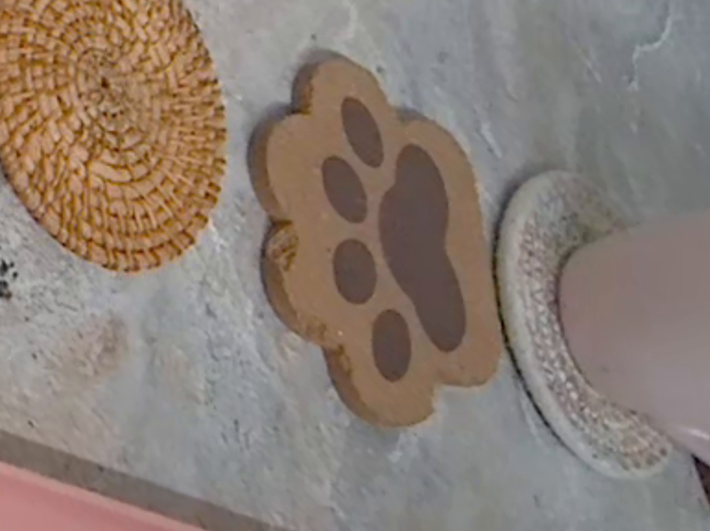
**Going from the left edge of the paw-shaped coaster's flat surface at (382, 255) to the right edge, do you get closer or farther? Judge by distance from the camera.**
Farther

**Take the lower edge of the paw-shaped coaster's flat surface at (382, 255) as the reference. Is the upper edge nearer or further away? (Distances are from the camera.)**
Further away

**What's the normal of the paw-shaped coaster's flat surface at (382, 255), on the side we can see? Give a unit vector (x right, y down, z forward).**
[0.84, -0.10, -0.53]

